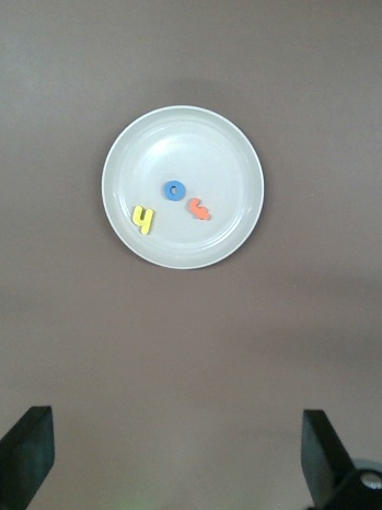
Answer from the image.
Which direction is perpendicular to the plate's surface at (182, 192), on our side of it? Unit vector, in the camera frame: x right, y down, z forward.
(-0.04, 0.21, -0.98)

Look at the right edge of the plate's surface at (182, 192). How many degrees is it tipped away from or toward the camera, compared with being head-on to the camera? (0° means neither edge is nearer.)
3 deg toward the camera

